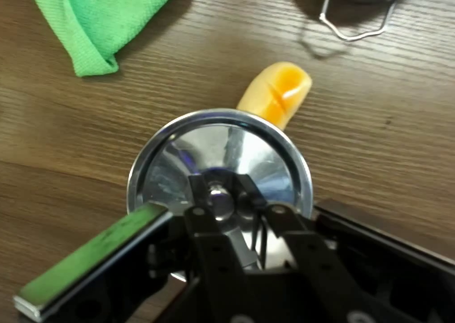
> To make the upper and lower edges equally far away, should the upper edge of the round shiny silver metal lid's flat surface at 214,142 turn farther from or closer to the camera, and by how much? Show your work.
Normal (right, down, forward): (0.10, 0.19, -0.98)
Result: Turn it 8° farther from the camera.
